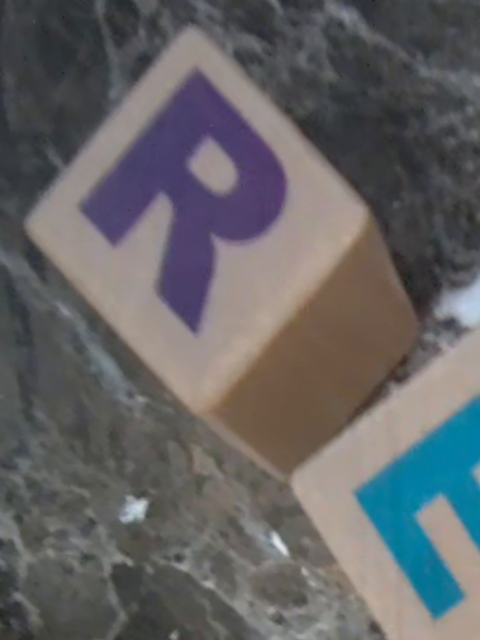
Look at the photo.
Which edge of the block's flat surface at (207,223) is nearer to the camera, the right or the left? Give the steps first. Normal (right, down, forward): (-0.36, -0.36, -0.86)
Result: the right edge
